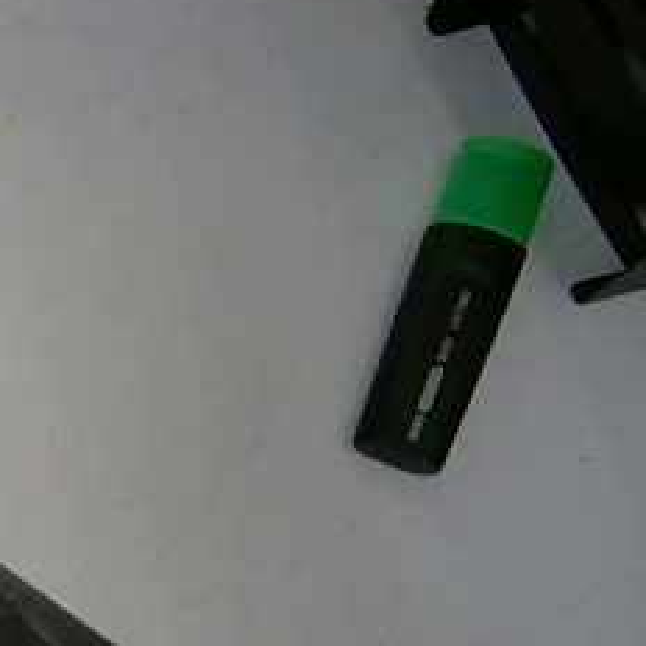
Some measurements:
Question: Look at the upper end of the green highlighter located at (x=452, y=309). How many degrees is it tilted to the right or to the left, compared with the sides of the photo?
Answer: Right by 20 degrees.

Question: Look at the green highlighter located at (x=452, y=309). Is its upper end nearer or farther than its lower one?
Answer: Farther.

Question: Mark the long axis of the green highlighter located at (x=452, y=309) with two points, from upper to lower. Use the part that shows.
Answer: (x=515, y=139) and (x=394, y=466)

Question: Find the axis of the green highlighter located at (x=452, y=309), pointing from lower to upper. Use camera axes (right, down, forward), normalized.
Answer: (0.28, -0.86, 0.43)

